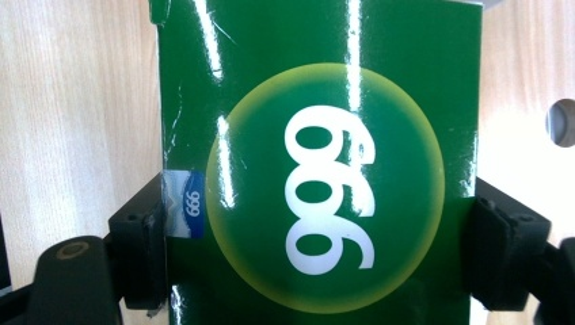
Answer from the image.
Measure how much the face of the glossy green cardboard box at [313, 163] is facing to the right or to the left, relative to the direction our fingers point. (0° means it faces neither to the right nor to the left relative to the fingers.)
to the right by 2°
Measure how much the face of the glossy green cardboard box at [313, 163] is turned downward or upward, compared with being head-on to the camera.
downward by 6°
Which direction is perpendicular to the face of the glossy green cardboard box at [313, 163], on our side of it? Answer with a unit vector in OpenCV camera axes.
[0.05, 0.10, -0.99]
